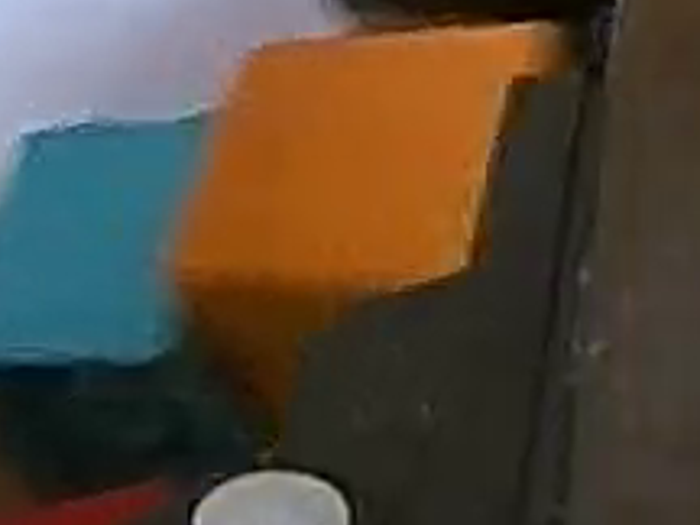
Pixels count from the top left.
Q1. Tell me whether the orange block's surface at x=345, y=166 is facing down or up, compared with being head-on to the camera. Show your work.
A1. Normal (right, down, forward): (-0.36, -0.57, -0.74)
Result: up

